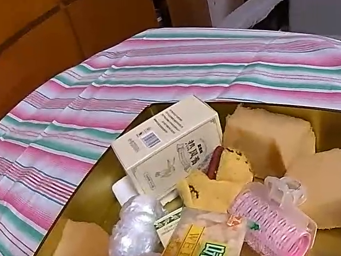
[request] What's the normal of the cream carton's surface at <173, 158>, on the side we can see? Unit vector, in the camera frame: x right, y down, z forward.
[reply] x=0.41, y=0.39, z=-0.82
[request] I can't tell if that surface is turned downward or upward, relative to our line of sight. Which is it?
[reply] down
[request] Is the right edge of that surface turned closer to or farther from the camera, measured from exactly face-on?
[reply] farther
